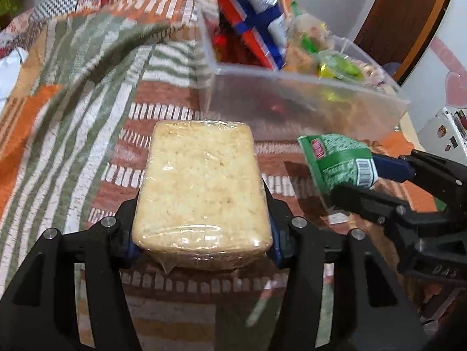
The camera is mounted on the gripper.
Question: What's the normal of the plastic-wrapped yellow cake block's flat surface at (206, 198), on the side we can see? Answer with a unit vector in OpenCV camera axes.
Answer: (0.19, -0.56, -0.80)

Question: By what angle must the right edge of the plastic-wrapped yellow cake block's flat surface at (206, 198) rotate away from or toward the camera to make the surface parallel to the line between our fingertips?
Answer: Turn it toward the camera by 5 degrees.

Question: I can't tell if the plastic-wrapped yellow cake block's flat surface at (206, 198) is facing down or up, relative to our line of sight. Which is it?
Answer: Up.

